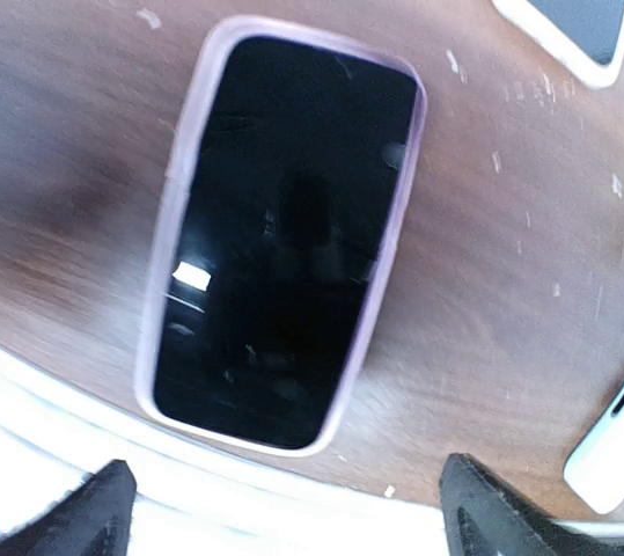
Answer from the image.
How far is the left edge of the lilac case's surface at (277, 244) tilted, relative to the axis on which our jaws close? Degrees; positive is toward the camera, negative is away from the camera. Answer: 1
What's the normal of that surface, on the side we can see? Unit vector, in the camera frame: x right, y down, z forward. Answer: x=0.08, y=0.17, z=-0.98
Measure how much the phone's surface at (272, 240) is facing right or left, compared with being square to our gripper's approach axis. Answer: 1 degree right
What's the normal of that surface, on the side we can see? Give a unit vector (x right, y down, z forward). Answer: x=0.08, y=0.17, z=-0.98
